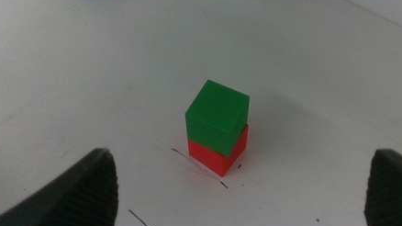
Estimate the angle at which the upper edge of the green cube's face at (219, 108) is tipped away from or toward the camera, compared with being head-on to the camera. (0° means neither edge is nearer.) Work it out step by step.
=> Normal (right, down, forward): [-0.02, -0.49, -0.87]
Result: Away by 30°
